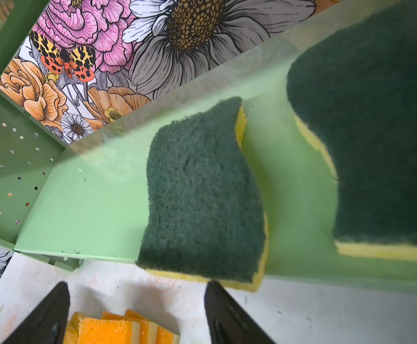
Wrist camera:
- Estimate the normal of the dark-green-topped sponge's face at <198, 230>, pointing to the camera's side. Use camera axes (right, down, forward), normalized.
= x=-0.33, y=-0.52, z=-0.79
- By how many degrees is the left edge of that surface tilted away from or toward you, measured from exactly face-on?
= Away by 22°
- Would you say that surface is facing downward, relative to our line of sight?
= No
